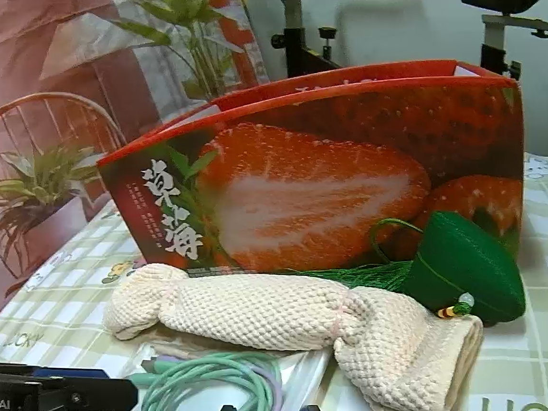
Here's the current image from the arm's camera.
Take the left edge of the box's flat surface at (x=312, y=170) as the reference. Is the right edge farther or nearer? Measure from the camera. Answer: nearer
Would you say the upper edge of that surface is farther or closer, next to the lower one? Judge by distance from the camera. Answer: closer
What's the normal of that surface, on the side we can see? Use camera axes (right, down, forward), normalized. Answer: [-0.33, 0.45, -0.83]
